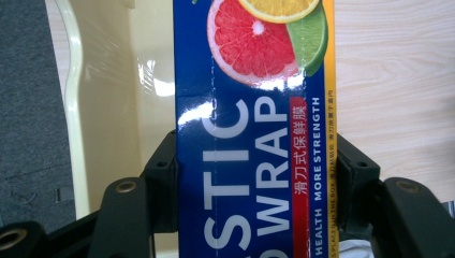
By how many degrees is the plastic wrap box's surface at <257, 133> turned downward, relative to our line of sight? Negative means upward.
0
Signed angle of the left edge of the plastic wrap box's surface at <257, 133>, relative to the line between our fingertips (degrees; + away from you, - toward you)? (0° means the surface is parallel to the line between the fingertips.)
-1
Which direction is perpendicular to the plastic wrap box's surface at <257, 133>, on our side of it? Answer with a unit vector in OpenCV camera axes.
[0.01, -0.02, -1.00]
